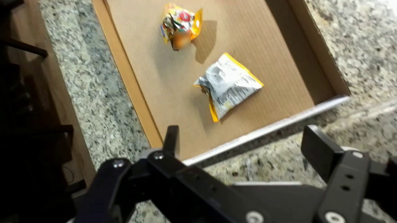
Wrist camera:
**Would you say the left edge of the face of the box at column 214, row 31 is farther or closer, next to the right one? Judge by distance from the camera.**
Farther

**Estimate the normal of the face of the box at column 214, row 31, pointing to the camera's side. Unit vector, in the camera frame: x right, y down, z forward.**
(-0.20, -0.01, -0.98)

